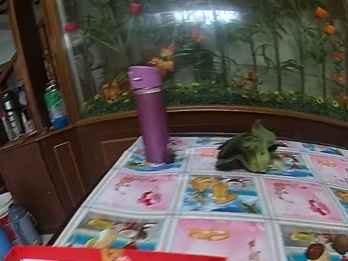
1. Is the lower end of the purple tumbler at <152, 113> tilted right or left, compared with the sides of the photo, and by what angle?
Right by 9°
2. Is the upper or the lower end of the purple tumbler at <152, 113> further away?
The lower end
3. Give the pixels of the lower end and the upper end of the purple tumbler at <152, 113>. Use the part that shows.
<159, 162> and <144, 64>
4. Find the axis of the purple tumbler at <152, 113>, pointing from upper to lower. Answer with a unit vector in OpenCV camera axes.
x=0.09, y=0.96, z=0.26
